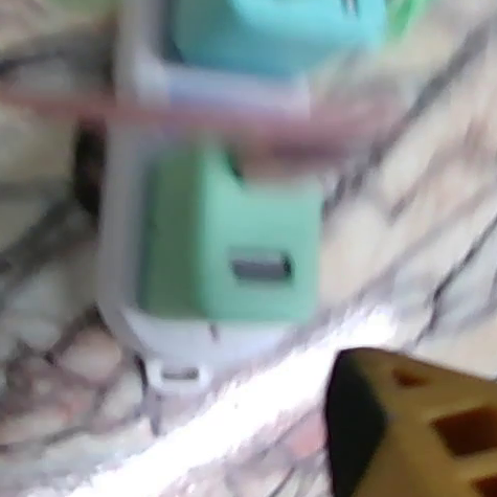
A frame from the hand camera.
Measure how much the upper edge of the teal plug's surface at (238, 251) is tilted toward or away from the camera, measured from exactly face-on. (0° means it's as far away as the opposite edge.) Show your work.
Normal (right, down, forward): x=0.39, y=-0.03, z=-0.92
Result: 2° away
